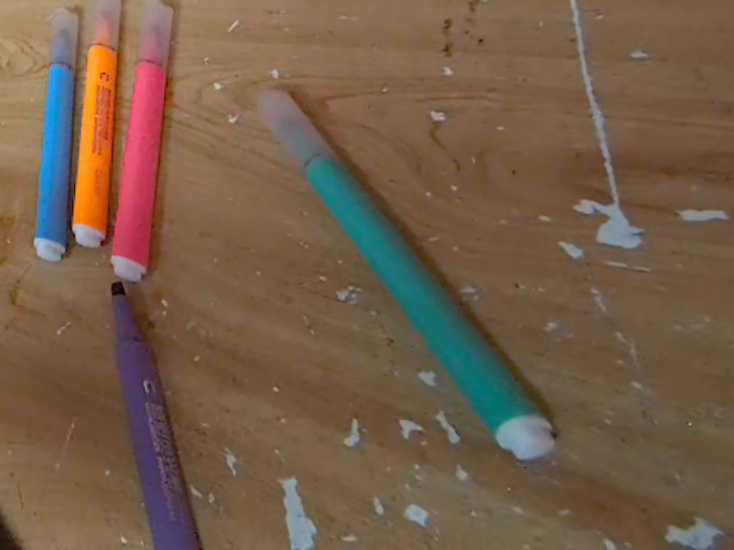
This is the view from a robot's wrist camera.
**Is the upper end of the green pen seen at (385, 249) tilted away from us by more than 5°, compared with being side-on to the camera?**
yes

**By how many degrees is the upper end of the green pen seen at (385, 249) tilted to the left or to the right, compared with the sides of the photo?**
left by 37°

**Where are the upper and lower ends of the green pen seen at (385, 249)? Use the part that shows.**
(266, 91) and (541, 456)

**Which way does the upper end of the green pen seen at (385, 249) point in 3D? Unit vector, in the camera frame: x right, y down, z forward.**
(-0.47, -0.77, 0.44)

